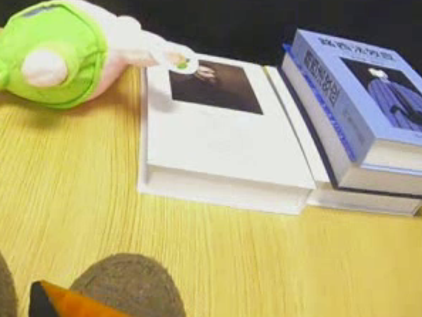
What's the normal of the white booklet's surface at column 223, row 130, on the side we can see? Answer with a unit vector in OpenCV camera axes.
x=0.28, y=-0.74, z=-0.61

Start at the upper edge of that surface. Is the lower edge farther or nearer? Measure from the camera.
Nearer

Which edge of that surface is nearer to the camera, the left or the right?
The left edge

